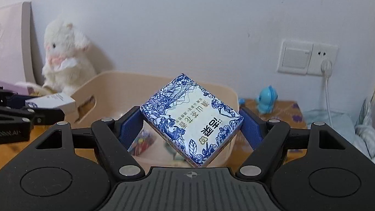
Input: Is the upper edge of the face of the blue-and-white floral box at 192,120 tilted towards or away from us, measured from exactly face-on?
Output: away from us
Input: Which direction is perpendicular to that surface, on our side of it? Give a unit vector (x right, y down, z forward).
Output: [-0.06, -0.47, -0.88]
